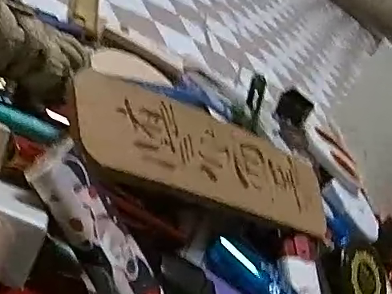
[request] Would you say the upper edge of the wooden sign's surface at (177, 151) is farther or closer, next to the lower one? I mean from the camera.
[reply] farther
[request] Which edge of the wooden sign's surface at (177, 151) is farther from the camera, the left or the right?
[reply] right
